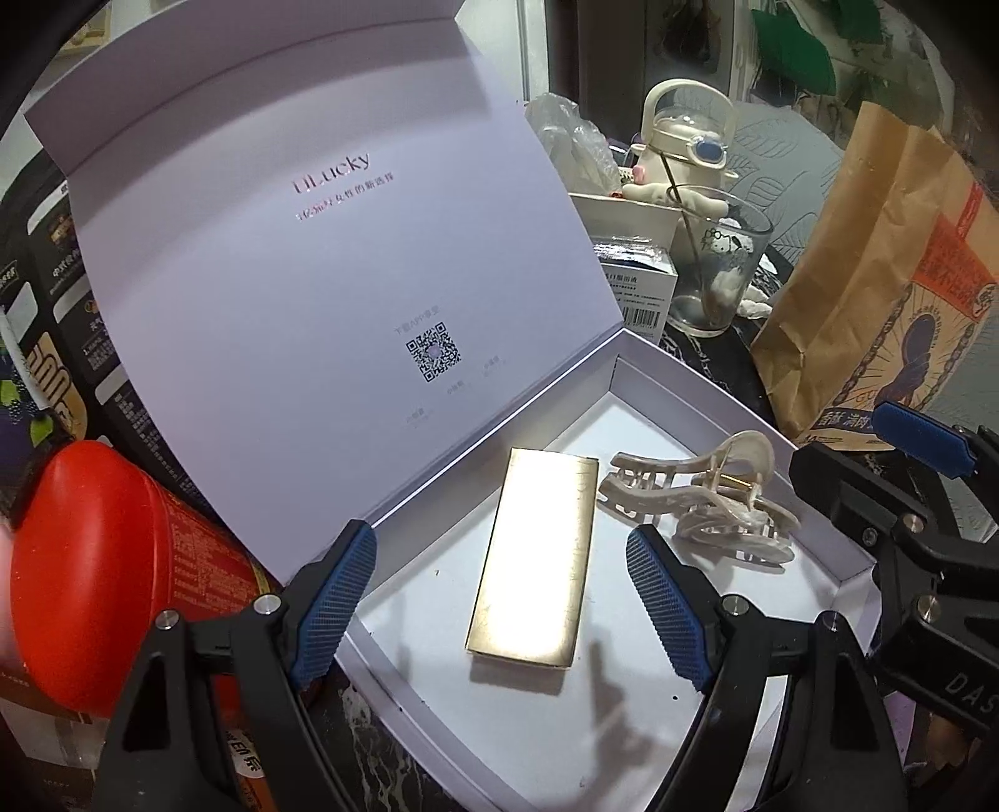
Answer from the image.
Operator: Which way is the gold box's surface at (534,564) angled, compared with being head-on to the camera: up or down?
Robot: Up.
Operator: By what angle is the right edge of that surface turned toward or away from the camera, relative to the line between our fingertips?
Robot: Toward the camera by 3 deg.
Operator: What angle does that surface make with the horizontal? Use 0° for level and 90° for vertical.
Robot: 1 deg.
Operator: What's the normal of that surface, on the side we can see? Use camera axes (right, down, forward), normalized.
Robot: (-0.04, -0.60, -0.80)
